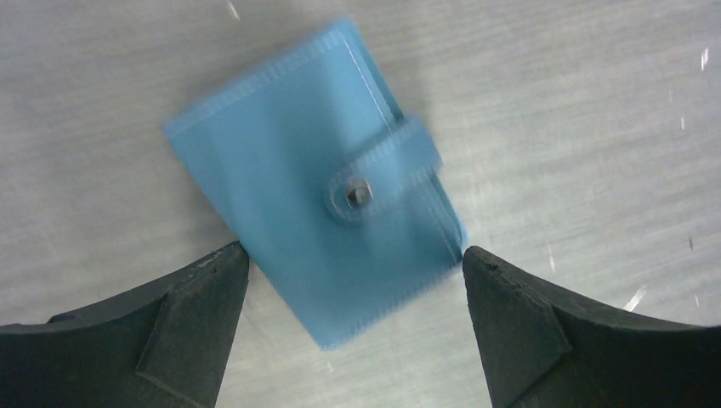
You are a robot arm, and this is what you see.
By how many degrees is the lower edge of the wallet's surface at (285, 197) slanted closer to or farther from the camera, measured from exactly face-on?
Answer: Farther from the camera by 12 degrees.
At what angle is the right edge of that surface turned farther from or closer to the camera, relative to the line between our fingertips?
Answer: Farther from the camera by 6 degrees.
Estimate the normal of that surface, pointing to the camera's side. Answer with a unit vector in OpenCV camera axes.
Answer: [0.11, 0.23, -0.97]
